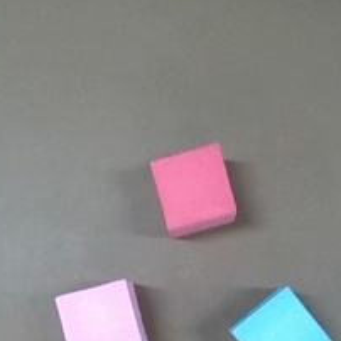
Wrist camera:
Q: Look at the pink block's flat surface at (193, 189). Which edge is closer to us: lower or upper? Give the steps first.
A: Normal (right, down, forward): (-0.08, -0.18, -0.98)
Result: The lower edge.
